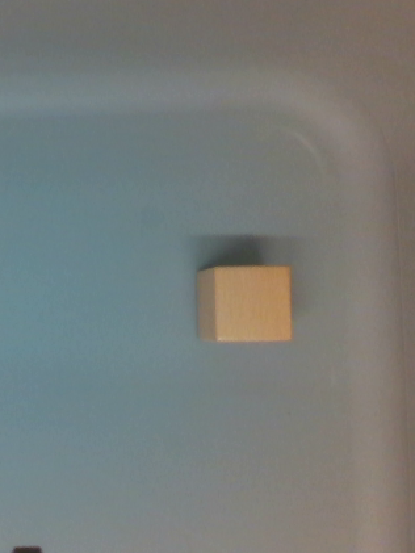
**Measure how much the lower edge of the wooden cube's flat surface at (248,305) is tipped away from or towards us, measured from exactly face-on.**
0 deg

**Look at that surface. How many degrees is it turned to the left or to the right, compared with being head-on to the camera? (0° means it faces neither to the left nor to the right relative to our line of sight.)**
17 deg right

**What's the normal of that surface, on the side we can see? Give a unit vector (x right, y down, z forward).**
x=0.25, y=-0.04, z=-0.97

